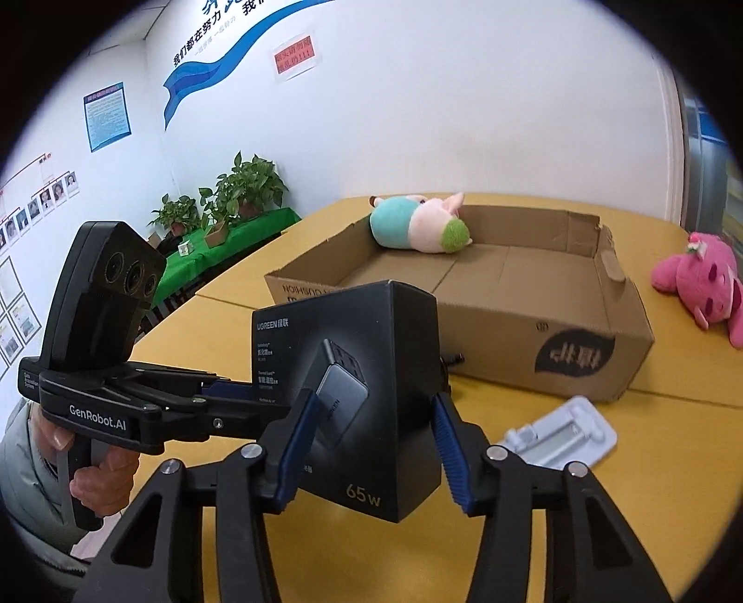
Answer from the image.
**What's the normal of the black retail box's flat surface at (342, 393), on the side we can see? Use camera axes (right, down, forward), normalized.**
x=-0.60, y=-0.15, z=-0.79

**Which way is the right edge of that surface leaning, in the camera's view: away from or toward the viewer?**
toward the viewer

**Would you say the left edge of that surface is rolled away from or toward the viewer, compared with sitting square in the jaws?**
away from the viewer

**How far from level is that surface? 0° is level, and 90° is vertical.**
48 degrees

